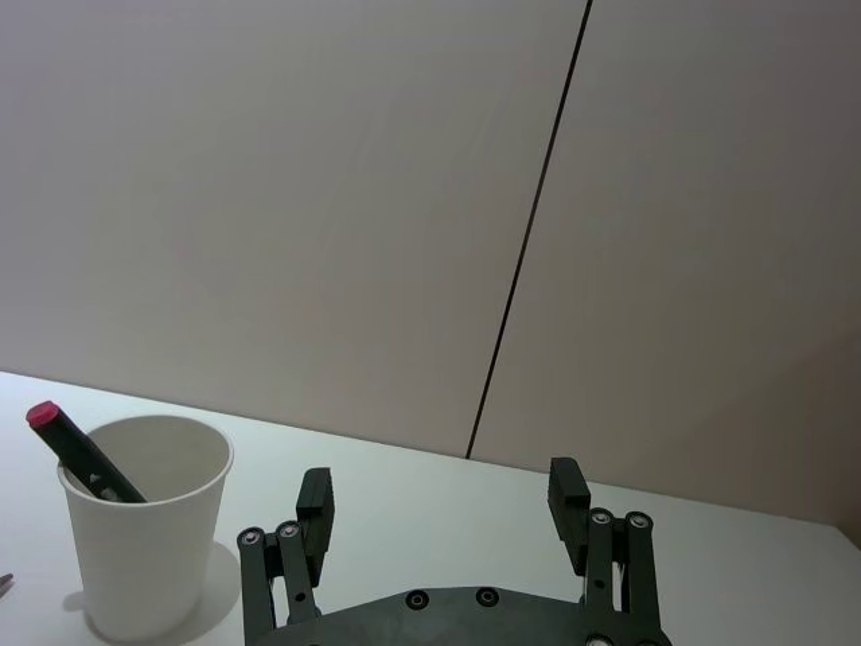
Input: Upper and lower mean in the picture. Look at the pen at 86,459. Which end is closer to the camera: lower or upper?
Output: upper
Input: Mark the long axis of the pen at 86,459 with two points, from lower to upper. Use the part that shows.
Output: 135,510 and 34,406
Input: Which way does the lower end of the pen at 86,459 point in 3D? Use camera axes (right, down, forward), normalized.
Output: x=0.33, y=0.80, z=0.50
